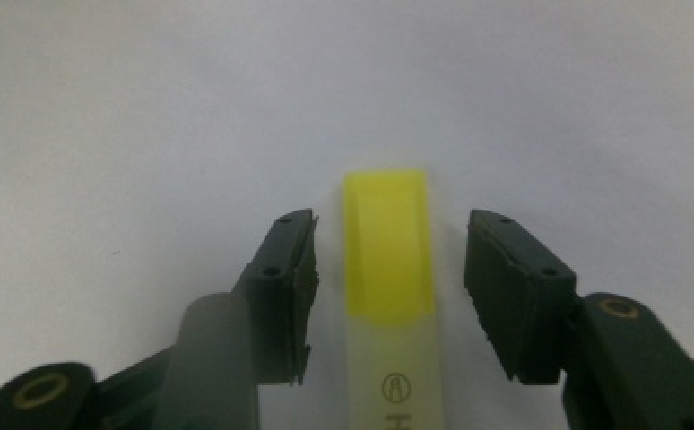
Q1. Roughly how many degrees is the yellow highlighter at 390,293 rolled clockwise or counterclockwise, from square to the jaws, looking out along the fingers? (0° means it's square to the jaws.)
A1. counterclockwise by 1 degree

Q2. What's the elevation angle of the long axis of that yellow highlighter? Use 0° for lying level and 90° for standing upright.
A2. 9 degrees

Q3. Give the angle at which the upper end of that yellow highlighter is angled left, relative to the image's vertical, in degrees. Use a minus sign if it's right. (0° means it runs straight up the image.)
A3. 0

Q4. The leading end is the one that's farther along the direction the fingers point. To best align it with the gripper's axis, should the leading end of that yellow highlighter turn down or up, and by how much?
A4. turn it down by 73 degrees

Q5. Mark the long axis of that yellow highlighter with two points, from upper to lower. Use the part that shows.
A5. 388,171 and 391,429

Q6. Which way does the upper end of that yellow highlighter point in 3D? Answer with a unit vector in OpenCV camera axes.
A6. x=-0.01, y=-1.00, z=-0.02

